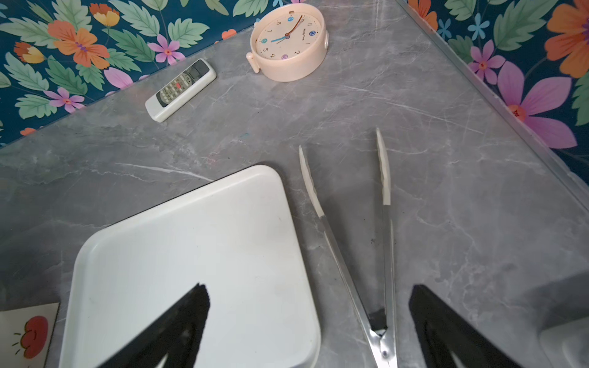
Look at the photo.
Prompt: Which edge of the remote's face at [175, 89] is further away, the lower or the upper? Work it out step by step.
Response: Normal (right, down, forward): x=-0.27, y=-0.33, z=-0.91
Result: the upper edge

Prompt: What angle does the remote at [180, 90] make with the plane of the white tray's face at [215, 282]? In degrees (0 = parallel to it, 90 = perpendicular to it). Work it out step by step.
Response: Ends: left [149, 115]; right [210, 65]
Axis, right to left (right, down, forward): x=-0.76, y=0.65, z=-0.02
Other normal: x=-0.26, y=-0.34, z=-0.90
Result: 0 deg

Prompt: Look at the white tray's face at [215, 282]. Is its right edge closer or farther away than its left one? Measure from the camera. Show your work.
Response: Normal (right, down, forward): x=-0.26, y=-0.34, z=-0.90
Result: closer

